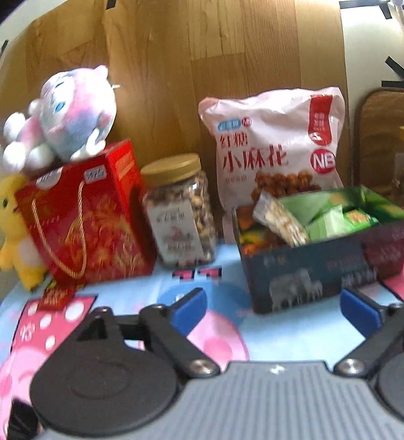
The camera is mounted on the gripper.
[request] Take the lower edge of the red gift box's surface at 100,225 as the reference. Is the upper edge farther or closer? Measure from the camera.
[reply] closer
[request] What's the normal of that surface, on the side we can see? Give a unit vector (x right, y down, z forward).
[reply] x=0.01, y=0.46, z=-0.89
